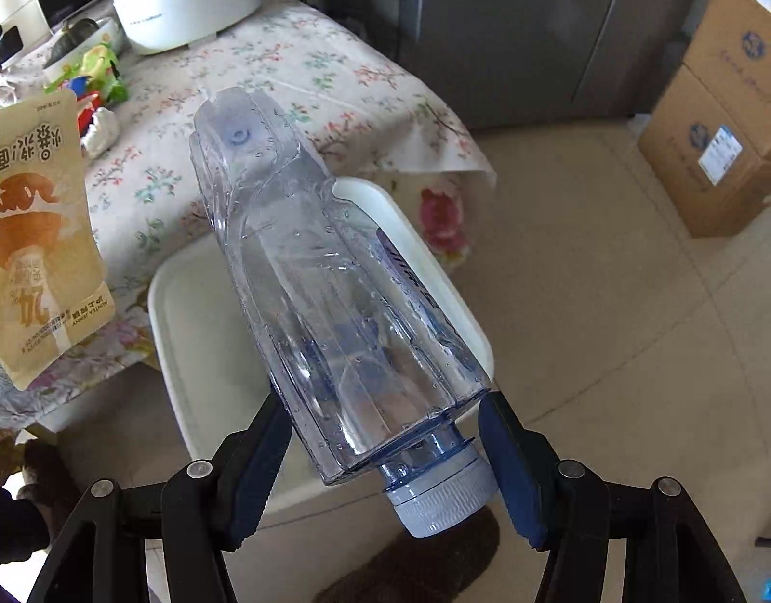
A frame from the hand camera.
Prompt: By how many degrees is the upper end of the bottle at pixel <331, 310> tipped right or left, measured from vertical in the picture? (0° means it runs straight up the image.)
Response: 30° left

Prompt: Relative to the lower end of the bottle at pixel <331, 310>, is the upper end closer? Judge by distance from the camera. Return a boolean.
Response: false

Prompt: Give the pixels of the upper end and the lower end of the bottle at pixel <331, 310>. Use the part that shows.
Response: <218, 93> and <463, 519>

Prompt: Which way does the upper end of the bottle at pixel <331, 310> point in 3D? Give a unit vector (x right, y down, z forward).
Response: (-0.52, -0.79, 0.33)

